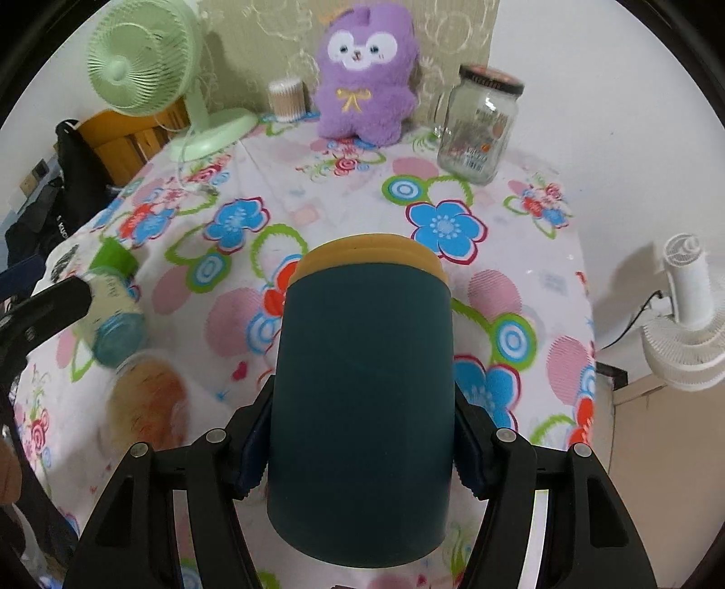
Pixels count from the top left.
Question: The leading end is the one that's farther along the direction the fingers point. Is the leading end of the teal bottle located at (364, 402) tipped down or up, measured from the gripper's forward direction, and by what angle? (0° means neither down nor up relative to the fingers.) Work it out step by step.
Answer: Ends: upper (372, 234); lower (355, 567)
Axis, lower to upper (right, down, forward): (0.05, -0.93, 0.37)
Fingers: (-0.01, -0.21, 0.98)
Result: up by 57 degrees

